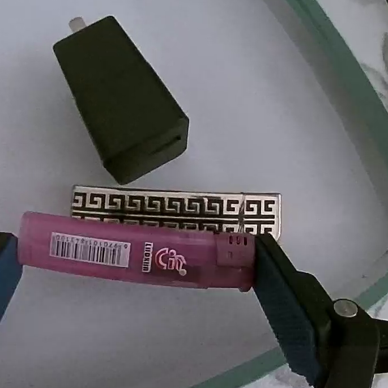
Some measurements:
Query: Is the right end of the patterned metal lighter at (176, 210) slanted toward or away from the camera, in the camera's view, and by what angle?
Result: Away by 1 degree
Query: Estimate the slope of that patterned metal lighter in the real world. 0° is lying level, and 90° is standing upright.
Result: 1 degree
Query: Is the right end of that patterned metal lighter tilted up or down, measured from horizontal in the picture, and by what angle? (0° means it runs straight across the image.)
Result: Down by 4 degrees
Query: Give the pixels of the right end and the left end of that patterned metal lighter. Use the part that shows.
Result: (281, 216) and (70, 199)
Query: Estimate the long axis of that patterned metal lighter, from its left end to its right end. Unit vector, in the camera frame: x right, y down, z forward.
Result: x=0.99, y=0.08, z=0.07
